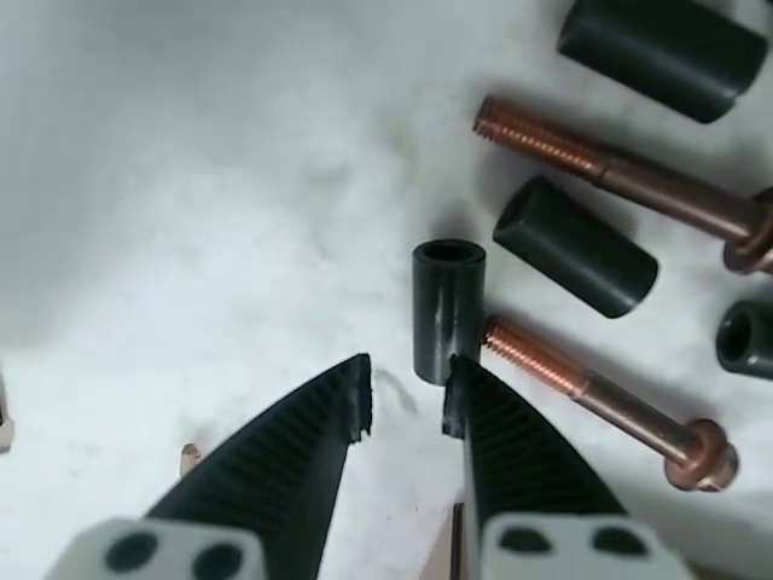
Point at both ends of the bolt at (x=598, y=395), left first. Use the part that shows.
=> (x=485, y=326) and (x=734, y=478)
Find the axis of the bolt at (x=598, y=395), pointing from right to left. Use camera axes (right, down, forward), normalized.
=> (-0.85, -0.52, -0.01)
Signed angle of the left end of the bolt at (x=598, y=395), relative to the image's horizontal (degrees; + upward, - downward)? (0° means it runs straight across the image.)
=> 31
